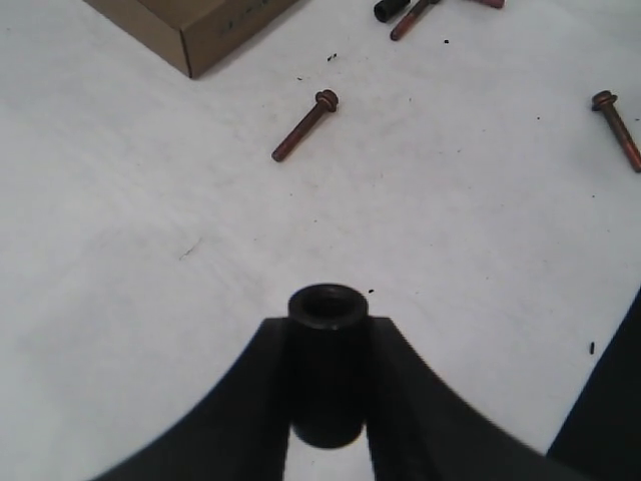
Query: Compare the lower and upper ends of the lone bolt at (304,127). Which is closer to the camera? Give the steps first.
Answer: Ends: lower (274,160); upper (334,93)
Axis, upper to lower (right, down, forward): x=-0.58, y=0.75, z=-0.32
Result: Lower
